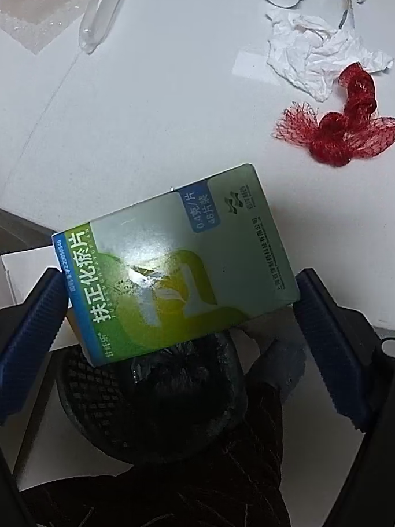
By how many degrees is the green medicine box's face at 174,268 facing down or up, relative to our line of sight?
0 degrees
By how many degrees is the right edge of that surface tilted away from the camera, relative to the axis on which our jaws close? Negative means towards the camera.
-5
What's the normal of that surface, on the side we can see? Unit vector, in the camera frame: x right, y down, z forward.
[-0.05, -0.02, -1.00]
